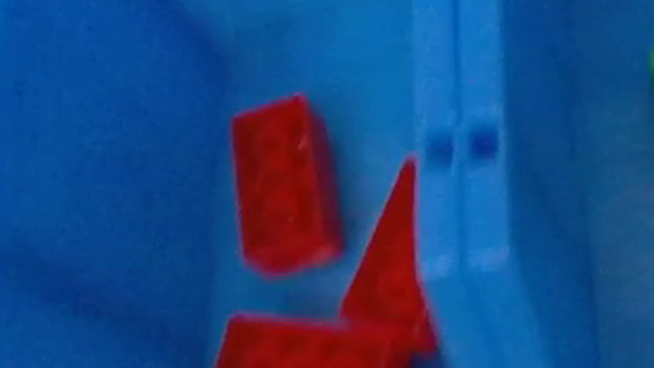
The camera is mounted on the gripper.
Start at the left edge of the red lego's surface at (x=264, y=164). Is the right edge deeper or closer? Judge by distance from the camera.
Closer

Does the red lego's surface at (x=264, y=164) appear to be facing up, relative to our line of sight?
Yes

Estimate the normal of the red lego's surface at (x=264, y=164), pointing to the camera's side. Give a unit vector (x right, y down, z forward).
[-0.38, -0.44, -0.81]

